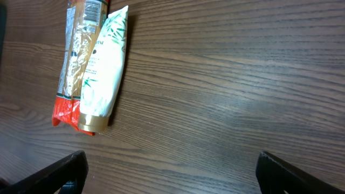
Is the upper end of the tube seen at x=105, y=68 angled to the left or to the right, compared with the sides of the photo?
to the right
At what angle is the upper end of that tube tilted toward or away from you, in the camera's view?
4° away from me
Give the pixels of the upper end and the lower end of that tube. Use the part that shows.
x=121, y=3 and x=90, y=131
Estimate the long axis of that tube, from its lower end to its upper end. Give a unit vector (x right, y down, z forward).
[0.23, -0.97, 0.00]
